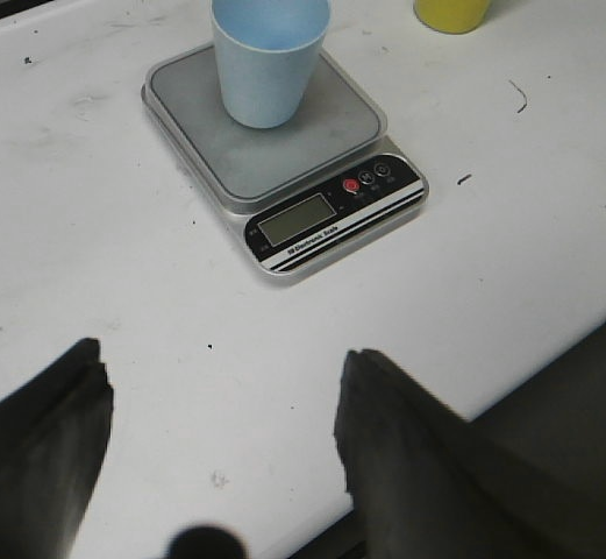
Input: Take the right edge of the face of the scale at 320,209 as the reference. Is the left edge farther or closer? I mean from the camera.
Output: Closer.
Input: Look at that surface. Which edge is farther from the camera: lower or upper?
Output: The upper edge.
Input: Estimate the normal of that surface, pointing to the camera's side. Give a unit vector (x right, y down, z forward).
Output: (0.22, -0.35, -0.91)
